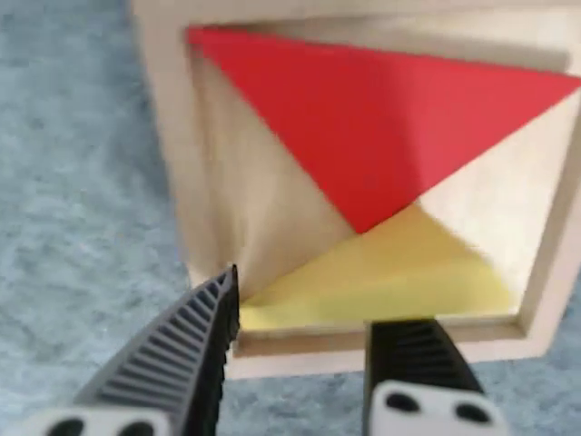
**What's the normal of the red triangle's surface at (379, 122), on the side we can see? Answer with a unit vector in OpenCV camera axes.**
x=-0.01, y=0.52, z=-0.86

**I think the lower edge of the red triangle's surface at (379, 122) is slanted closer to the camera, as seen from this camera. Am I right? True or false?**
False

